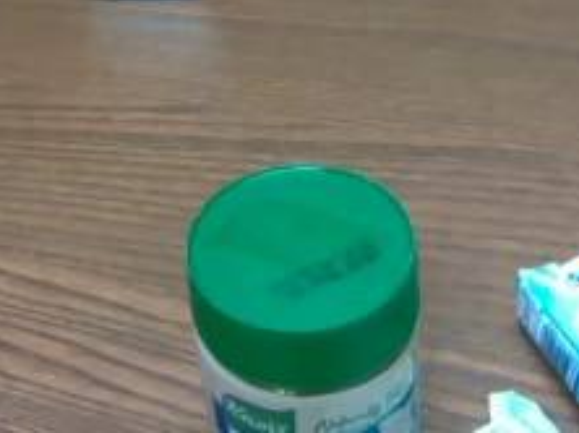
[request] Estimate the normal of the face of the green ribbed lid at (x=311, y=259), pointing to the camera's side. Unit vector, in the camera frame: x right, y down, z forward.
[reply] x=-0.07, y=-0.71, z=-0.70
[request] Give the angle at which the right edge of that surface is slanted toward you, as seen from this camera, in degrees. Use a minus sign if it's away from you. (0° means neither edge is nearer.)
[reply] 4
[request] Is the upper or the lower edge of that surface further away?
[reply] Upper.
